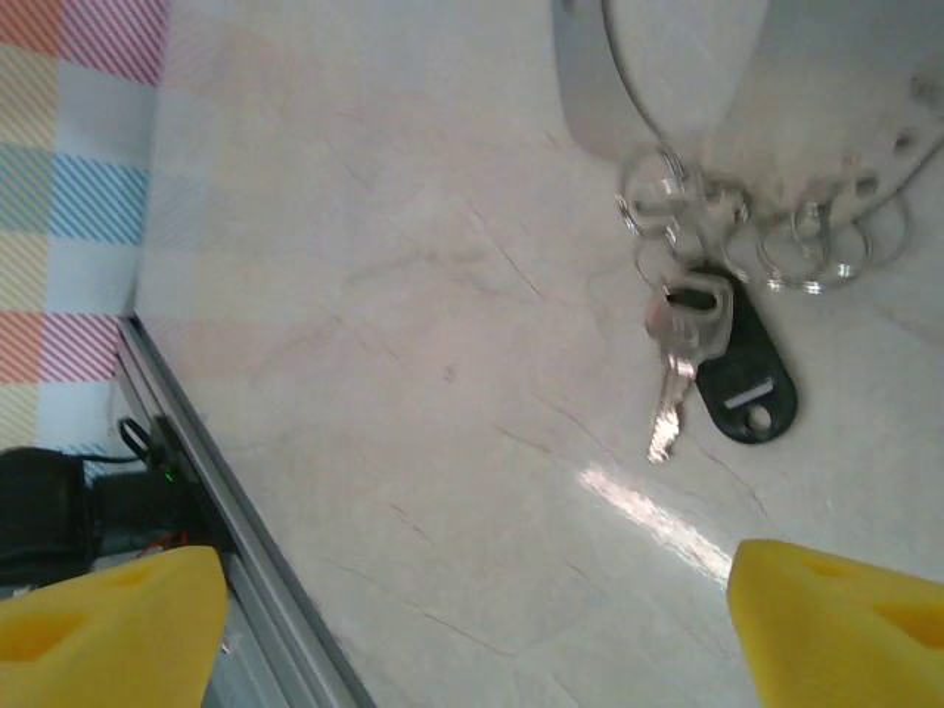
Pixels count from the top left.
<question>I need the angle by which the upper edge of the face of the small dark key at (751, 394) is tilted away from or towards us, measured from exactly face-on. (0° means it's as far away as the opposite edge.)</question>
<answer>4° towards.</answer>
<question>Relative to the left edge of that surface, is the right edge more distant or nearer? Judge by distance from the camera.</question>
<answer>Nearer.</answer>
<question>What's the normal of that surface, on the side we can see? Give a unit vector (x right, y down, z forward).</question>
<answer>(-0.71, 0.02, -0.70)</answer>
